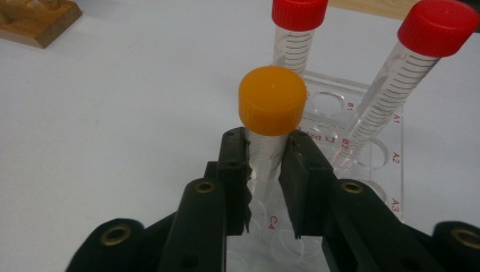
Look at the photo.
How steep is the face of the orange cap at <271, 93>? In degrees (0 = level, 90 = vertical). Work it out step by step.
Normal (right, down, forward): (-0.03, -0.51, -0.86)
Up: (-0.01, -0.52, -0.86)
Result: 1 degree

